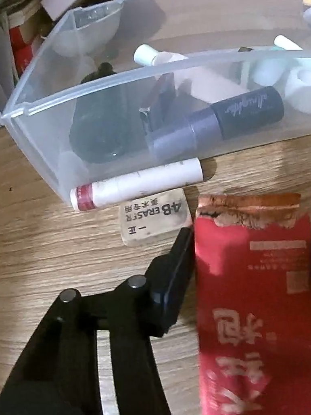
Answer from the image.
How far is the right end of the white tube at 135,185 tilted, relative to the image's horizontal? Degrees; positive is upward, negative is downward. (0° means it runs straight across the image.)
15
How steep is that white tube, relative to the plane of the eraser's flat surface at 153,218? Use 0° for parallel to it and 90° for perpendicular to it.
0°
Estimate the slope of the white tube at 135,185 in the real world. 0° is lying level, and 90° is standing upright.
1°
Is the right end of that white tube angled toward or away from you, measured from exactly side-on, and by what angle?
8° toward me
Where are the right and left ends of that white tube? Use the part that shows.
201,168 and 70,202
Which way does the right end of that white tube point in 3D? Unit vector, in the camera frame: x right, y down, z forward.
x=0.96, y=-0.26, z=-0.07
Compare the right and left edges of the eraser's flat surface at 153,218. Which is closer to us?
the right edge
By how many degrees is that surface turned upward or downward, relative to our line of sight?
28° upward
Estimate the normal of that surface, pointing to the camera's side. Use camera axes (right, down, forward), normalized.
x=-0.19, y=-0.49, z=-0.85
